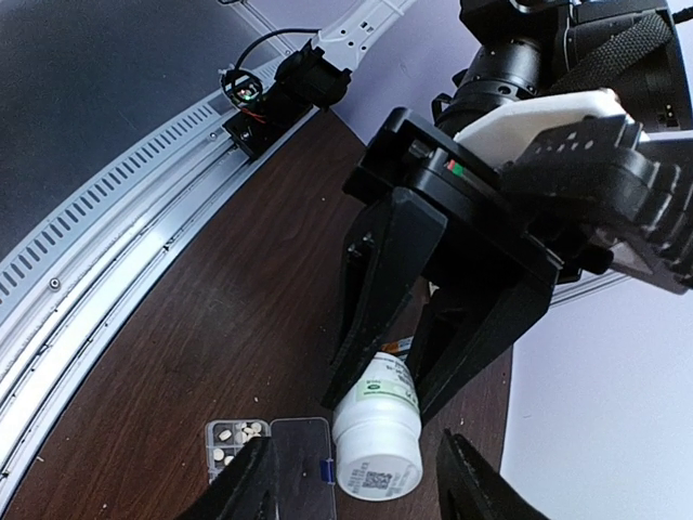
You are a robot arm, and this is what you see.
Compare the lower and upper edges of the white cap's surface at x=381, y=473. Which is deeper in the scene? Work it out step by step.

Normal (right, down, forward): x=-0.09, y=0.30, z=-0.95
Result: the lower edge

